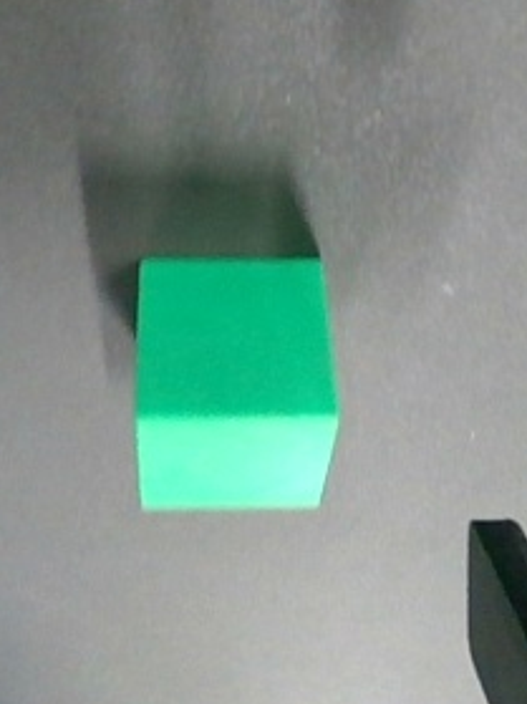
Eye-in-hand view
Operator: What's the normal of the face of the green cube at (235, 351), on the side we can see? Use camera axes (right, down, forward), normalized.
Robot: x=0.03, y=-0.61, z=-0.79
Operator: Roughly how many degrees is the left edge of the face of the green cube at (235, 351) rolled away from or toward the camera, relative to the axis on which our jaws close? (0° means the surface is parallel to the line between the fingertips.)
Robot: toward the camera by 2 degrees
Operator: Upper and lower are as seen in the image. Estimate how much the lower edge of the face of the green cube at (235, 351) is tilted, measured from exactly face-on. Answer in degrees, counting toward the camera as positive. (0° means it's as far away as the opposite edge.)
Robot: 37
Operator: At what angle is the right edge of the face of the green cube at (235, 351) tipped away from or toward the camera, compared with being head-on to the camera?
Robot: away from the camera by 1 degree
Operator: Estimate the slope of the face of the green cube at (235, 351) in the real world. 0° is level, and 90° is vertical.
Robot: 86 degrees
